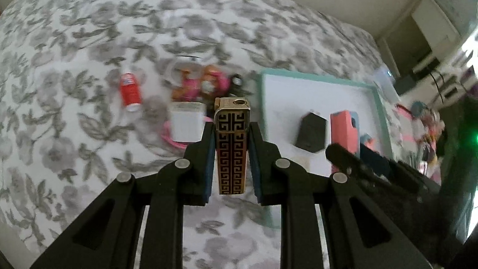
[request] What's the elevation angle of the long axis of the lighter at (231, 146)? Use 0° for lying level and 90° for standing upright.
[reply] 40 deg.
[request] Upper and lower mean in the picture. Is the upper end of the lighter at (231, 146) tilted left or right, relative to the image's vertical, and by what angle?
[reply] 0 deg.
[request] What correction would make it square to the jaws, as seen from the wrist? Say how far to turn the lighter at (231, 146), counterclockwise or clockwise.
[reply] Turn it clockwise by 1 deg.
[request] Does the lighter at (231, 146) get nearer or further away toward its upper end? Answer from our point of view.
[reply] Nearer.
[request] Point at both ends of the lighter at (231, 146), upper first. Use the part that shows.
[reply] (230, 97) and (231, 194)
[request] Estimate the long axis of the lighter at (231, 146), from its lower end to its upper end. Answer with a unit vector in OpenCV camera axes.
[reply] x=0.01, y=-0.89, z=-0.46
